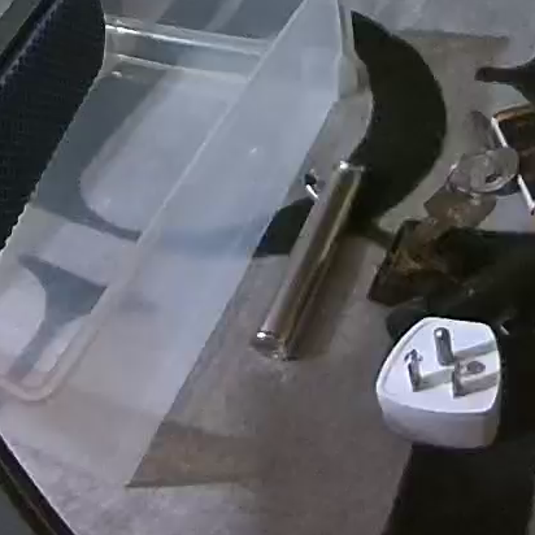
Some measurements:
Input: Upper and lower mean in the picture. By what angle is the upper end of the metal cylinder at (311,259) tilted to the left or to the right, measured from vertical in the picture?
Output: right by 23°
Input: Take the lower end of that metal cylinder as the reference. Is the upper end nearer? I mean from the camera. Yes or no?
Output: no
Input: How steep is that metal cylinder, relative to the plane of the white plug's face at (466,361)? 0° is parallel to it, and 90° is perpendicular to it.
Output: 1°
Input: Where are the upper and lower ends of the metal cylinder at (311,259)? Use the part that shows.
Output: (351,162) and (269,355)
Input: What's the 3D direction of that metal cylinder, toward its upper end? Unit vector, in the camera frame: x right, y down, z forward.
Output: [0.35, -0.76, 0.55]
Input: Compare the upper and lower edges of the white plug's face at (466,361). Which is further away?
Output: upper
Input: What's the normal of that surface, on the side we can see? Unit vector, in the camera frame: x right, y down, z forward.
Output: [-0.17, -0.65, -0.74]
